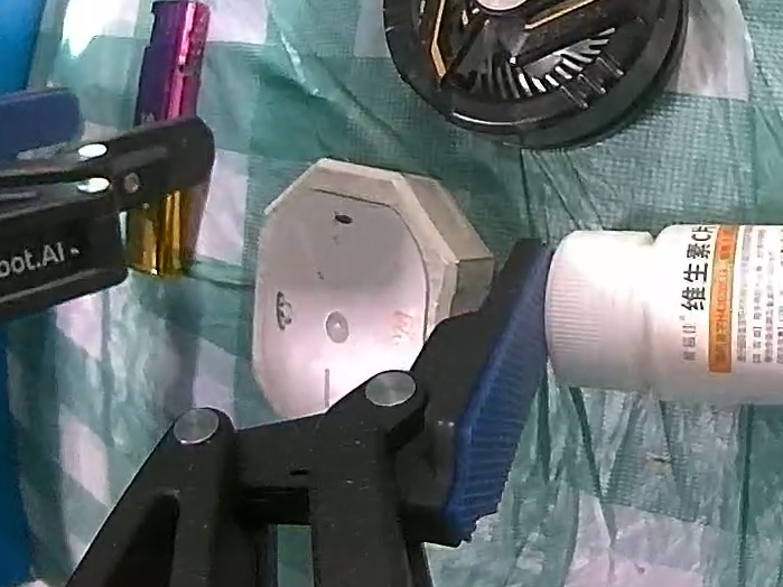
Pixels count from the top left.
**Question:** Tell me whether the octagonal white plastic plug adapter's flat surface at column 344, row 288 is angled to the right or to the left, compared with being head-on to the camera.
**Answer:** Left.

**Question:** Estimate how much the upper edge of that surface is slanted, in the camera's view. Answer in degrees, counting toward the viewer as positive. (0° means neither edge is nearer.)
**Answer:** 5

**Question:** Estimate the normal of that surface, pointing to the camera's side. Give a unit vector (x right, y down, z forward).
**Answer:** [-0.54, 0.08, -0.84]

